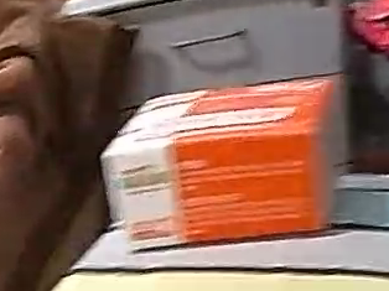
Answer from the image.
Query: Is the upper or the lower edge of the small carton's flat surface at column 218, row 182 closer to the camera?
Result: The upper edge
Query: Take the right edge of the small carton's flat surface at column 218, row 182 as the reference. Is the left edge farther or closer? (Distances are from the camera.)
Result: Farther
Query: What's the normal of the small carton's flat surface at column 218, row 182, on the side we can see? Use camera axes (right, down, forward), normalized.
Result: x=-0.26, y=0.34, z=-0.90
